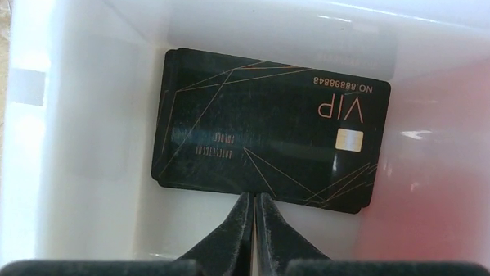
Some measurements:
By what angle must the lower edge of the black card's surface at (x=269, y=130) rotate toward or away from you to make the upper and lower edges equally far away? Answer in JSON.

{"turn": "toward", "degrees": 2}

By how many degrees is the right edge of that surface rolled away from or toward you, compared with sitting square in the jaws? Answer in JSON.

{"direction": "away", "degrees": 3}

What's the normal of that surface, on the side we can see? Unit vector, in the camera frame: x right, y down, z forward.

(0.02, 0.06, -1.00)

